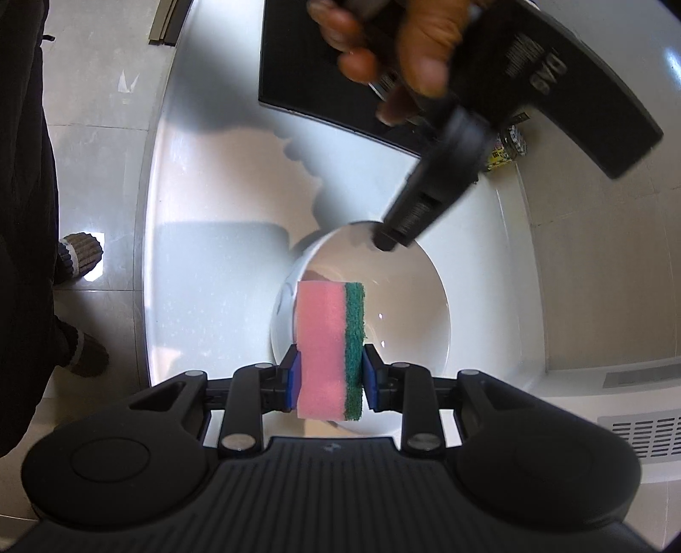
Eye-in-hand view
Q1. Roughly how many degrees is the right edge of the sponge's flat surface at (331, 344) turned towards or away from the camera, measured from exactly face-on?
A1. Towards by 4°

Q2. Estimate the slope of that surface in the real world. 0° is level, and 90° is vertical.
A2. 39°

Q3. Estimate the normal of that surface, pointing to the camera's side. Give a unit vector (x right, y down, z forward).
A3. [-0.05, -0.16, -0.99]

